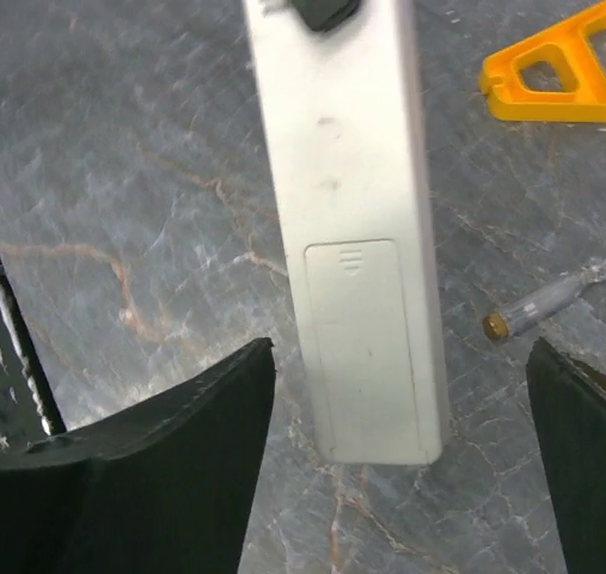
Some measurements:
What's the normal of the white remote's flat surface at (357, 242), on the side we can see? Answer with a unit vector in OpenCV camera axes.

[-0.37, 0.25, -0.89]

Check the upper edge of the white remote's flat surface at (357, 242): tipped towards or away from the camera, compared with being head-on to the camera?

Towards

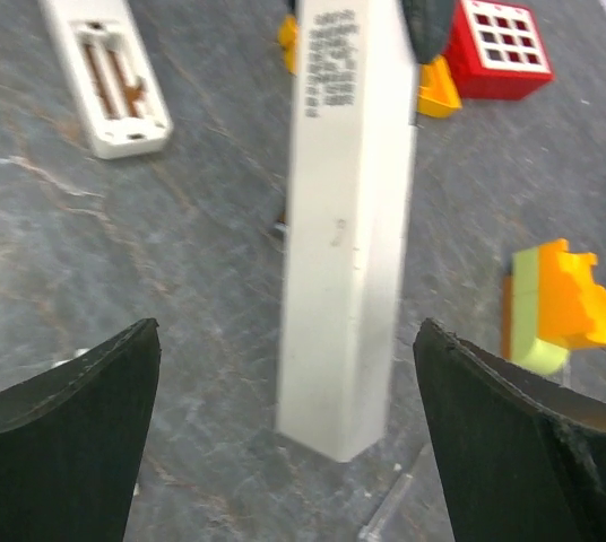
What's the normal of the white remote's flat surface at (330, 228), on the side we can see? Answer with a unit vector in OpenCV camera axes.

[-0.61, 0.07, -0.79]

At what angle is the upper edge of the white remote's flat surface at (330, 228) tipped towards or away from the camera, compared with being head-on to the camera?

0°

